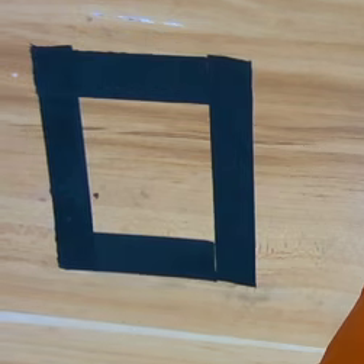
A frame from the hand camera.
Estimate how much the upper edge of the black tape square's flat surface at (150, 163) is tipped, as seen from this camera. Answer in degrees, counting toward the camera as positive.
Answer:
9
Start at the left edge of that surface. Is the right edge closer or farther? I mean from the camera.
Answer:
closer
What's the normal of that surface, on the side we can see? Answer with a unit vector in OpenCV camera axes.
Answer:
(-0.52, 0.15, -0.84)
